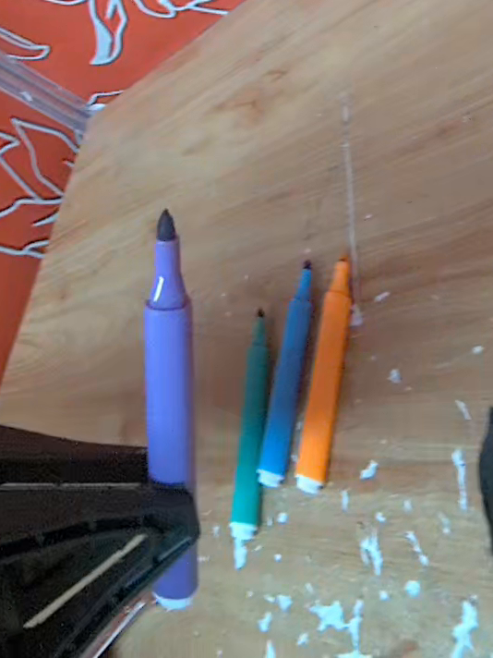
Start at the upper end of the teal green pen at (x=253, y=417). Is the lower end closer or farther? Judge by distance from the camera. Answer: Closer.
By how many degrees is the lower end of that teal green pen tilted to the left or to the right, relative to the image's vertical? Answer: Left by 5°.
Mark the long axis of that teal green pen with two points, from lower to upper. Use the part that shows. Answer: (x=241, y=539) and (x=263, y=310)
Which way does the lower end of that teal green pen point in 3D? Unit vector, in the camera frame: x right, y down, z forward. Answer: x=-0.12, y=0.93, z=-0.34
